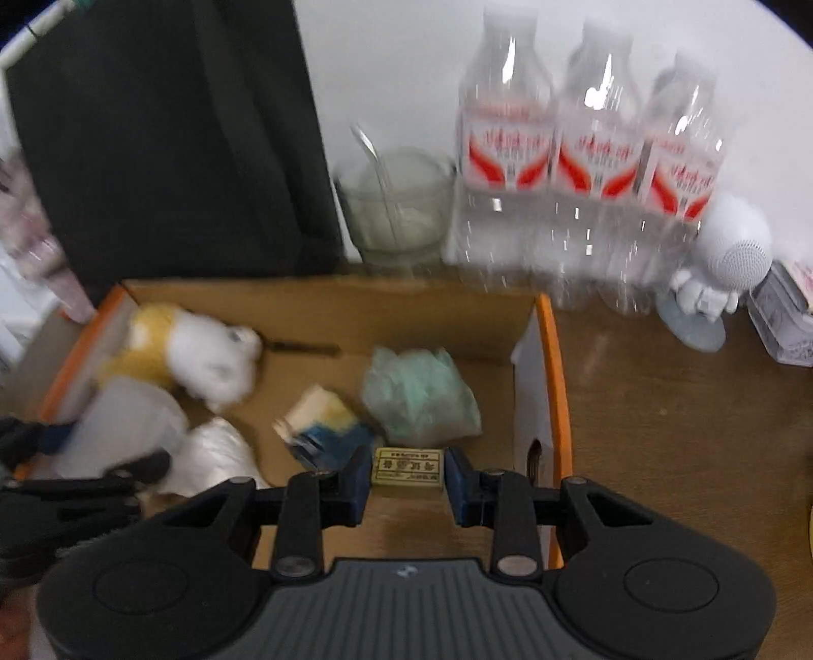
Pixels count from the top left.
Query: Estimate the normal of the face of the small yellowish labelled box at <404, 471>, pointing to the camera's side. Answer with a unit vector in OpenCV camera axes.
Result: [0.00, -0.85, -0.52]
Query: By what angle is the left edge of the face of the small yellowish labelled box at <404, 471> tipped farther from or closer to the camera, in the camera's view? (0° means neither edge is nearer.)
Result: 0 degrees
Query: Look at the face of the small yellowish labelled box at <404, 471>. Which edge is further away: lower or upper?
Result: upper
